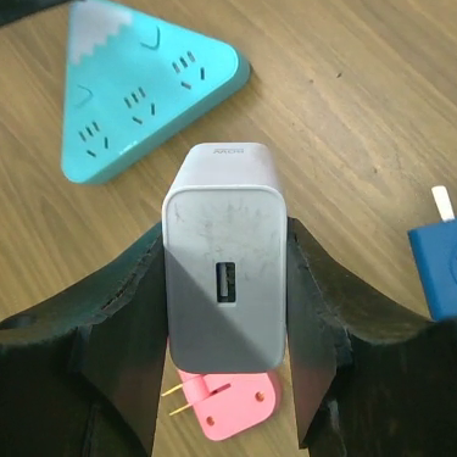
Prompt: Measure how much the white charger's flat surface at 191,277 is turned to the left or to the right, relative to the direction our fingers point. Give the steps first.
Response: Normal (right, down, forward): (-0.03, 0.25, -0.97)
Fingers: (0.02, -0.84, 0.54)
Result: 1° right

